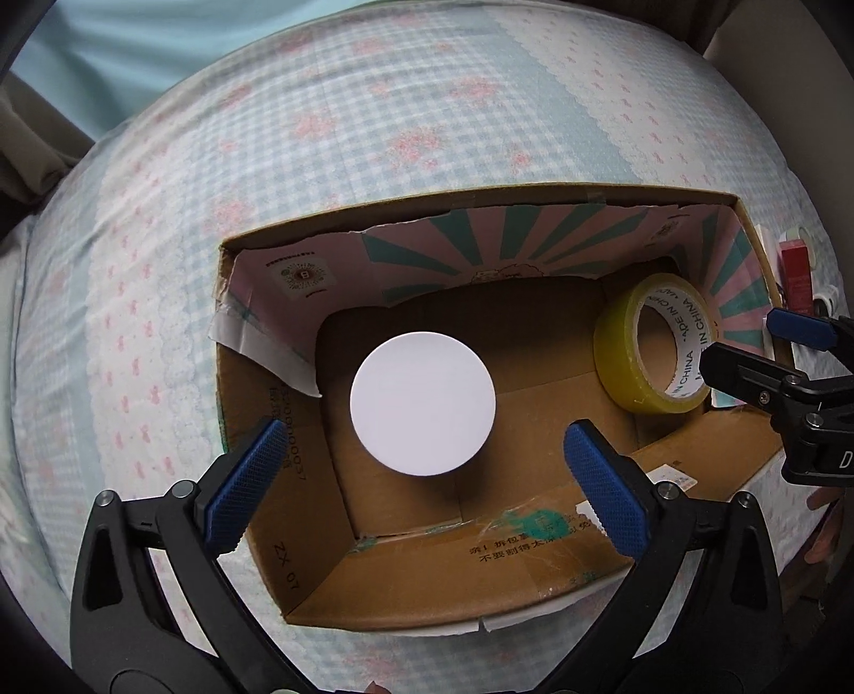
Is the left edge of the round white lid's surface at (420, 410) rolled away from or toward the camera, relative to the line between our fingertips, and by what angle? Away by 1°
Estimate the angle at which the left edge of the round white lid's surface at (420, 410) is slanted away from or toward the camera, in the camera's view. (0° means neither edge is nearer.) Away by 1°
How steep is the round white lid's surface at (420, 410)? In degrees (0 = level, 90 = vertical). 1°
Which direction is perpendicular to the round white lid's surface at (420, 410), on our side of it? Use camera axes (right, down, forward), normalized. (-0.01, -0.19, -0.98)
